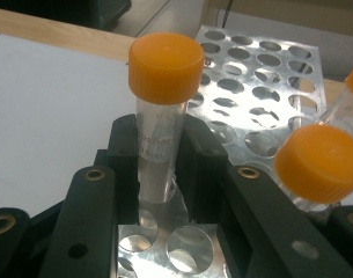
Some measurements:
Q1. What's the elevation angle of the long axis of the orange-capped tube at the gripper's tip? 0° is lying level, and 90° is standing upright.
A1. 86 degrees.

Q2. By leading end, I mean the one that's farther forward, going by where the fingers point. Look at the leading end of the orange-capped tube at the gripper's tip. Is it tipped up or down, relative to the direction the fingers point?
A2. Down.

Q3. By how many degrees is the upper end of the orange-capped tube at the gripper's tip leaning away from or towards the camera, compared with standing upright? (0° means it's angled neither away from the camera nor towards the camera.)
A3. Towards the camera by 3 degrees.

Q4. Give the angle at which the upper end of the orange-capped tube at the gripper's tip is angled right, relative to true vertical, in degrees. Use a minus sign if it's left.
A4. -2

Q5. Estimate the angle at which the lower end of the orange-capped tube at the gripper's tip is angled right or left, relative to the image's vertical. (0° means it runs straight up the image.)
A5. Left by 4 degrees.

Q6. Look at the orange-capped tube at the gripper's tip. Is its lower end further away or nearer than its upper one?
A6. Further away.

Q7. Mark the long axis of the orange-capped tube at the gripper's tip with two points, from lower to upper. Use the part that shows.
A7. 154,203 and 167,32

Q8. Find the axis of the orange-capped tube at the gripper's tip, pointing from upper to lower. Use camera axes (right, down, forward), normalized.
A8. (-0.10, 0.62, 0.78)

